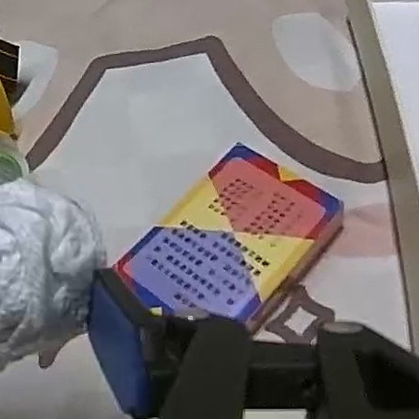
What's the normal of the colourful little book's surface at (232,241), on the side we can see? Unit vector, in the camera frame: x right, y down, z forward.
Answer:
[-0.08, -0.58, -0.81]
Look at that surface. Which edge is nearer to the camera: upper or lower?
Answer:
Lower
